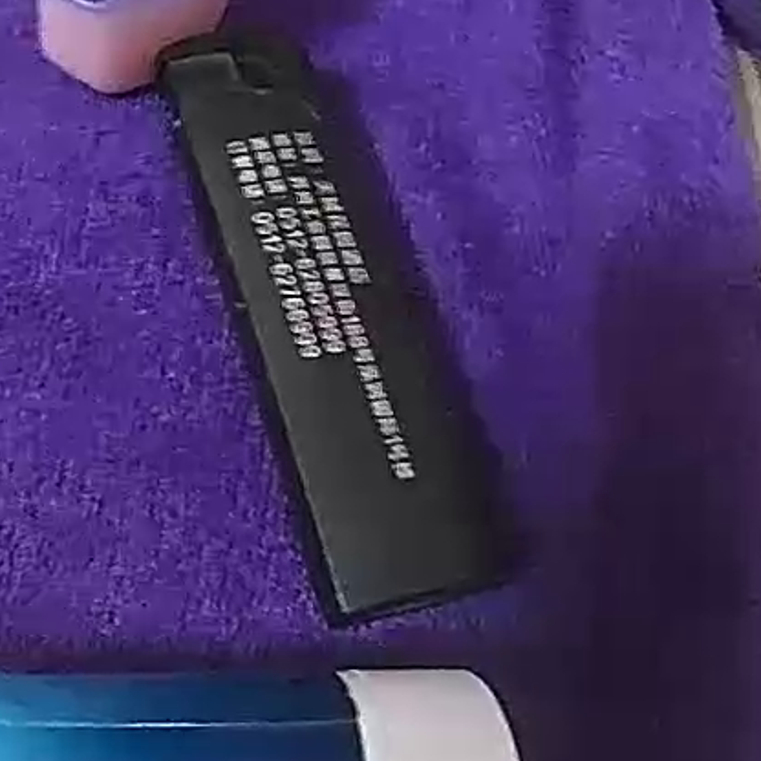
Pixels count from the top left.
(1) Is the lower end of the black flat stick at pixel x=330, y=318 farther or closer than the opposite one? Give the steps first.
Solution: Ends: lower x=430, y=611; upper x=215, y=31
Axis, upper to lower (right, down, forward): x=0.33, y=0.89, z=-0.33
Result: closer
